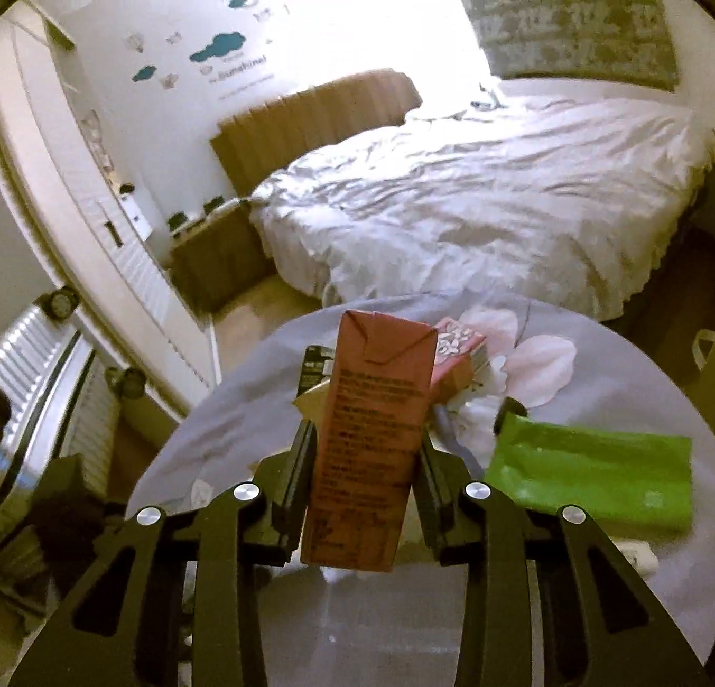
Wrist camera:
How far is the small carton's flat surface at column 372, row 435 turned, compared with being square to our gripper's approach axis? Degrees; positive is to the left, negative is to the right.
-1

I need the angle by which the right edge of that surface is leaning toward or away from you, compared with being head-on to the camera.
away by 4 degrees

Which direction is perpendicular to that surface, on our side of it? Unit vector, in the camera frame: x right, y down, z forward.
(0.03, -0.16, -0.99)

